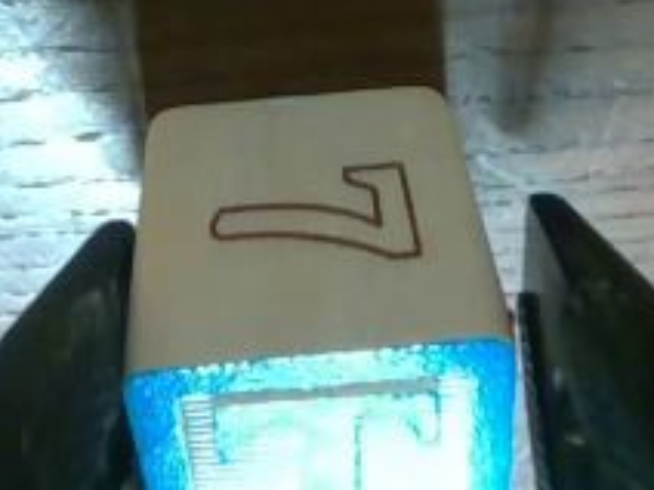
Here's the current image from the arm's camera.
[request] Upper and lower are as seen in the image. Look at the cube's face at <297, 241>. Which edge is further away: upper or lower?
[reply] the upper edge
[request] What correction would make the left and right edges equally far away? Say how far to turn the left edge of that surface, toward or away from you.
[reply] turn it 5 deg toward me
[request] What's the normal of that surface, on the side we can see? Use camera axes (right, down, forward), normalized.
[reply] [-0.05, -0.61, -0.79]
